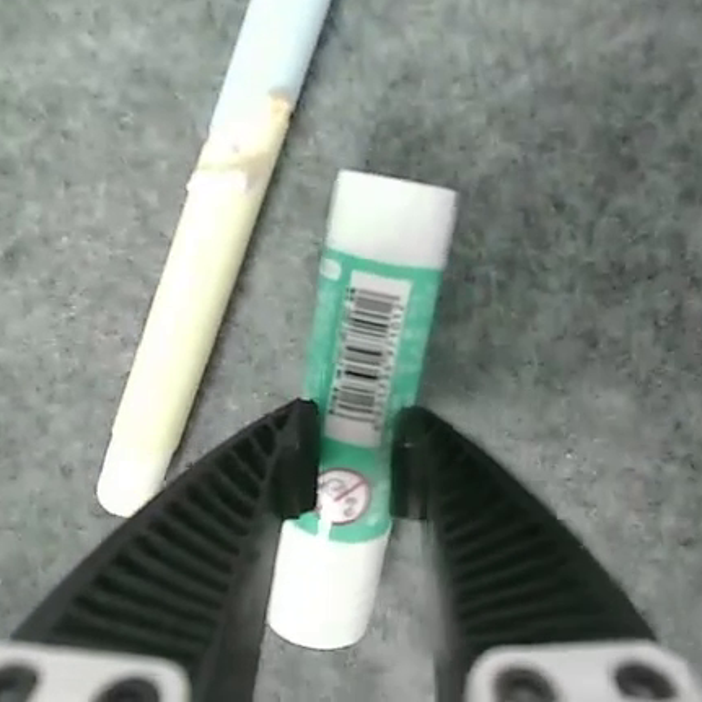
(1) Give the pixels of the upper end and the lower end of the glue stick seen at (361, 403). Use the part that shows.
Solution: (394, 177) and (324, 650)
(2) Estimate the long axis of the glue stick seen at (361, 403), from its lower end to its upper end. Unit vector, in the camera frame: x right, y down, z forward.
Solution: (0.13, -0.93, -0.33)
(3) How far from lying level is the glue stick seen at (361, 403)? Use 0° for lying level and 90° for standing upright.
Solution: 7°
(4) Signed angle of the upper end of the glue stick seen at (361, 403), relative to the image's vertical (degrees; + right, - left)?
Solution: 8
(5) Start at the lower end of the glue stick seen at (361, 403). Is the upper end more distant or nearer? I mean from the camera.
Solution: nearer
